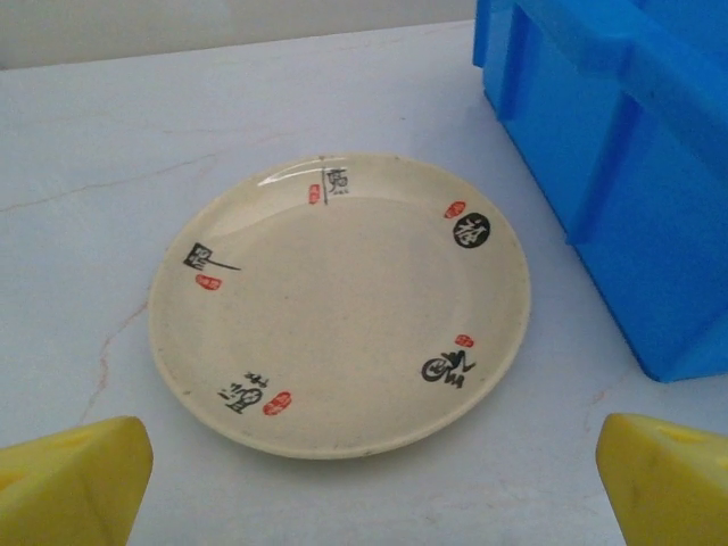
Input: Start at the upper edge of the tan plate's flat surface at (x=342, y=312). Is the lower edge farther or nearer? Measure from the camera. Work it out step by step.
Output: Normal (right, down, forward): x=-0.07, y=-0.64, z=-0.77
Result: nearer
